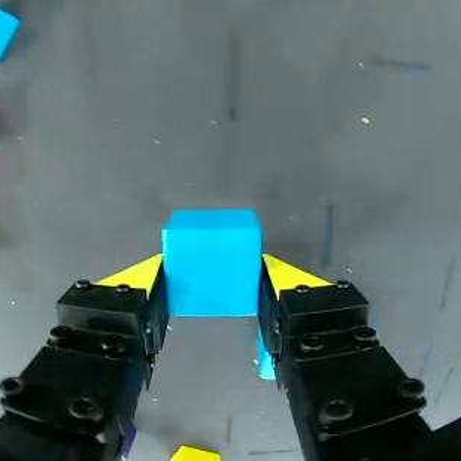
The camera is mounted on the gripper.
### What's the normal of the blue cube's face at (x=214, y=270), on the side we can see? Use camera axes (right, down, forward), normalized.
[0.03, 0.31, -0.95]

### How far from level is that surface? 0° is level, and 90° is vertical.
5 degrees

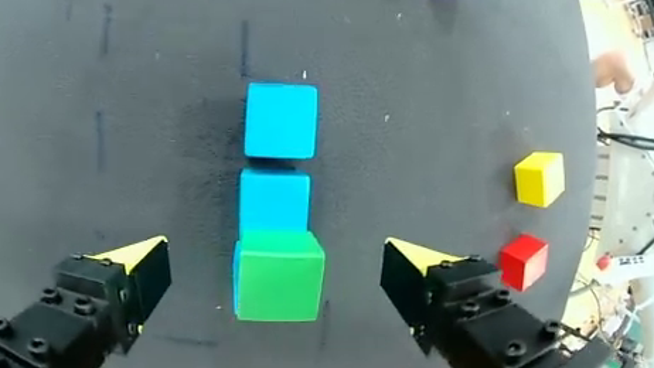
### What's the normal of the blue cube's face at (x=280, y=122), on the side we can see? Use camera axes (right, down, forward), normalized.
[0.25, 0.13, -0.96]

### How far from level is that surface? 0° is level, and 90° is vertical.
1 degree

